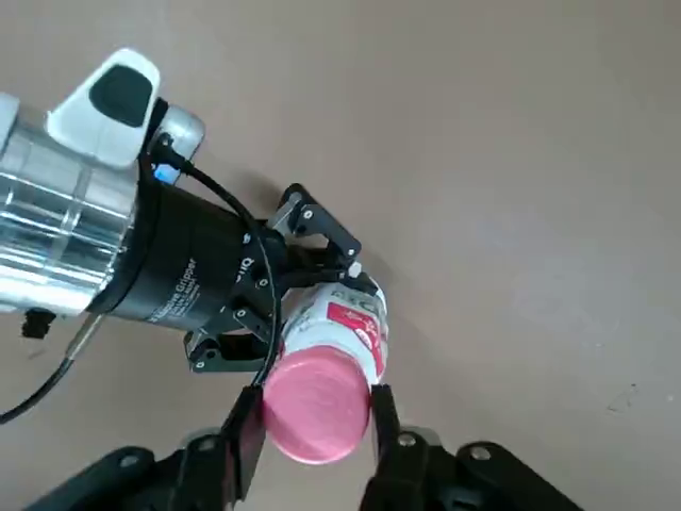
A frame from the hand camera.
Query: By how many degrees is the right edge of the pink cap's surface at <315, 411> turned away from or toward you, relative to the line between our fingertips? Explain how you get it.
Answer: Normal (right, down, forward): [-0.05, -0.04, -1.00]
Line between the fingertips: [1.00, -0.01, -0.01]
Result: 2 degrees toward
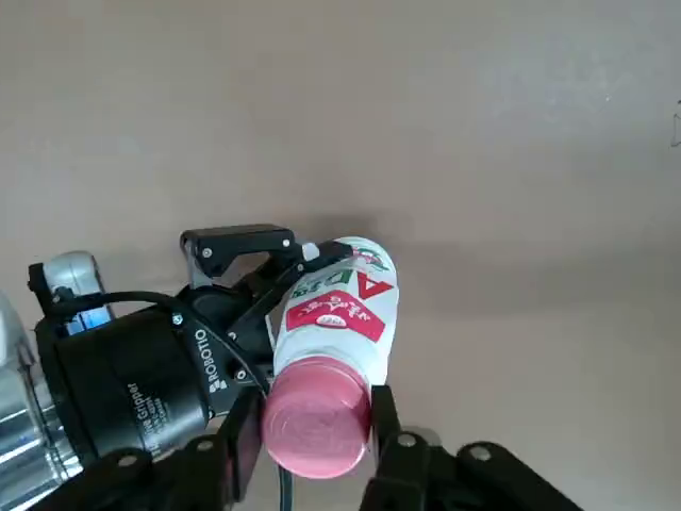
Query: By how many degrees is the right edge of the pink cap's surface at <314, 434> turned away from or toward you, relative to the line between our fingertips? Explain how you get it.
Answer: Normal (right, down, forward): [-0.03, 0.09, -1.00]
Line between the fingertips: [1.00, -0.01, -0.01]
Result: 1 degree toward
